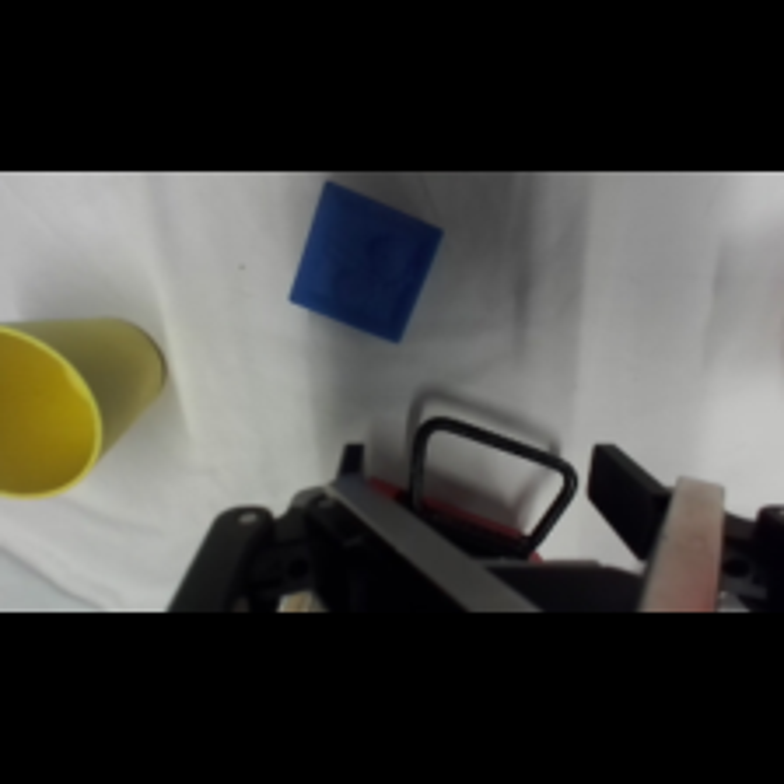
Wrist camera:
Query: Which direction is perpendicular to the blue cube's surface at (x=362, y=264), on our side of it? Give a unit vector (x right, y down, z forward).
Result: x=0.05, y=0.32, z=-0.95
